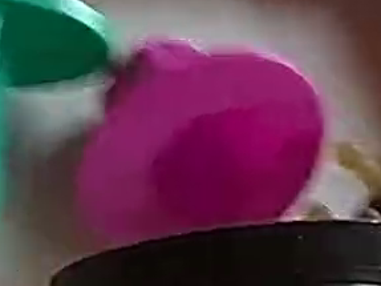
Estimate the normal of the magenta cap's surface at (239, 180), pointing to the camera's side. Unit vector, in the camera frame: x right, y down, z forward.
(0.35, 0.50, -0.79)

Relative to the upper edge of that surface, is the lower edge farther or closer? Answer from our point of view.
farther

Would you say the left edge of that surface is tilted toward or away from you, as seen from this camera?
toward me

